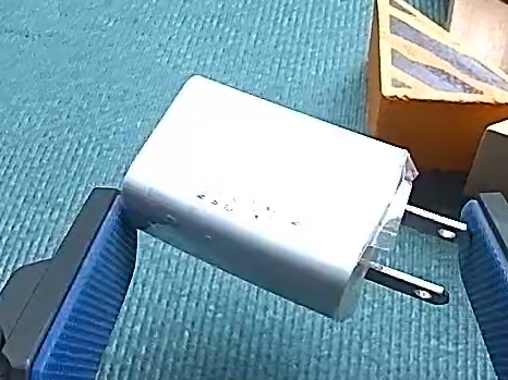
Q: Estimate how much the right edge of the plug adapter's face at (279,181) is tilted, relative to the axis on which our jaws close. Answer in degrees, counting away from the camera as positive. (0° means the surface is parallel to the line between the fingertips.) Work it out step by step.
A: Normal (right, down, forward): [-0.07, -0.44, -0.90]
Line between the fingertips: [1.00, 0.01, -0.04]
Result: -2
